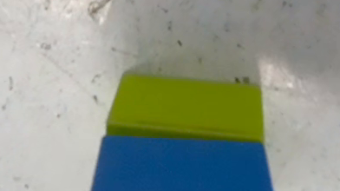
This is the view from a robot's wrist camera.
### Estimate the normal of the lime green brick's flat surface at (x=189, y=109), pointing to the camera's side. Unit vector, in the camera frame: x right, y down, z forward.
x=0.07, y=-0.85, z=-0.53

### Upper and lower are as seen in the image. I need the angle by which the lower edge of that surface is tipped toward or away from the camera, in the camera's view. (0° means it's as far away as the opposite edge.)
57 degrees toward the camera.

